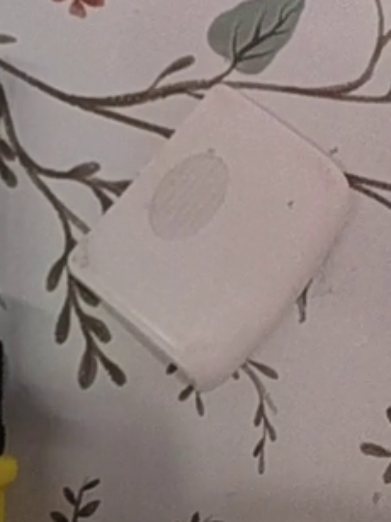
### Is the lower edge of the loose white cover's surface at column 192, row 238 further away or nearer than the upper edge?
nearer

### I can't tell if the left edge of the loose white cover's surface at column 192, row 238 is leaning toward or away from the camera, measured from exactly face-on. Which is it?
toward

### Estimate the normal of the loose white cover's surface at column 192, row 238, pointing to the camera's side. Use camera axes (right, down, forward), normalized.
x=0.28, y=-0.18, z=-0.94

